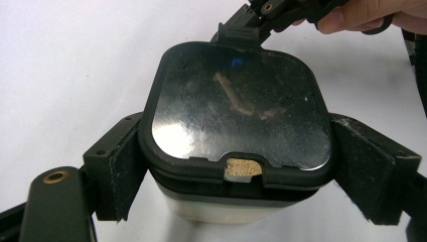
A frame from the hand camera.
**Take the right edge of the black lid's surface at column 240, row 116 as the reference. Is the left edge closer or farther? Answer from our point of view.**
closer

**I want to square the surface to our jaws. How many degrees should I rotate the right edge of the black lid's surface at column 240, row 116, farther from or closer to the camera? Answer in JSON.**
{"turn": "closer", "degrees": 5}

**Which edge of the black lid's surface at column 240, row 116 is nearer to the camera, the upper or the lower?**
lower

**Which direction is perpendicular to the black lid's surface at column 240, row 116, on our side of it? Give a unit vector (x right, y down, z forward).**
(0.09, -0.51, -0.86)

